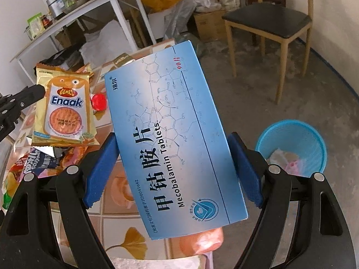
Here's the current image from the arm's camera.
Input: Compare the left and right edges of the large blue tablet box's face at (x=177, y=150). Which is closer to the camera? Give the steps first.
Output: Normal (right, down, forward): [-0.16, -0.03, -0.99]
Result: the right edge
